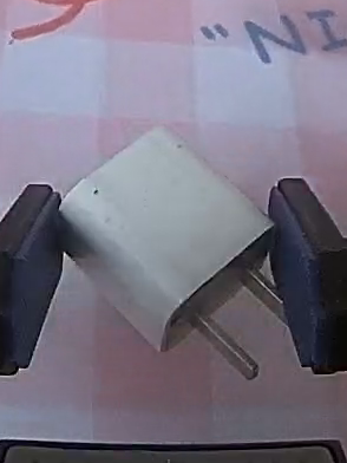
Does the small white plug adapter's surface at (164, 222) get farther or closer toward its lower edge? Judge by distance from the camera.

closer

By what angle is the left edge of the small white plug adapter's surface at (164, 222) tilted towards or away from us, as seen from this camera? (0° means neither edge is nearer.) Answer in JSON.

{"direction": "towards", "degrees": 1}

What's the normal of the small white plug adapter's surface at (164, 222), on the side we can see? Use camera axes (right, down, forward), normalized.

x=0.02, y=-0.48, z=-0.88

